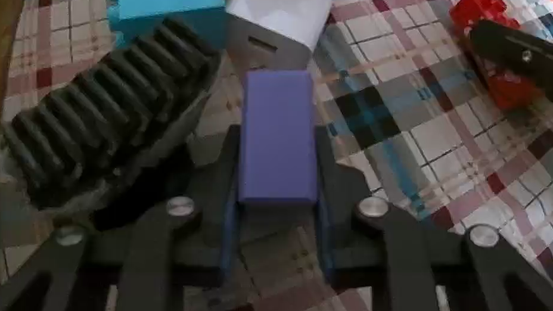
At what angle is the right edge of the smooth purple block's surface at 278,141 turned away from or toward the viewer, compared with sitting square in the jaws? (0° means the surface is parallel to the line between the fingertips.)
4 degrees away

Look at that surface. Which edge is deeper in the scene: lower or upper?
upper

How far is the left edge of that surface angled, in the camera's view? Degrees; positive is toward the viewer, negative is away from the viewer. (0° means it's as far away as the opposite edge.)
5

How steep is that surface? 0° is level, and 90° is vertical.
5 degrees

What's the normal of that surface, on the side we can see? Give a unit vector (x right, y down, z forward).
x=0.08, y=-0.32, z=-0.94

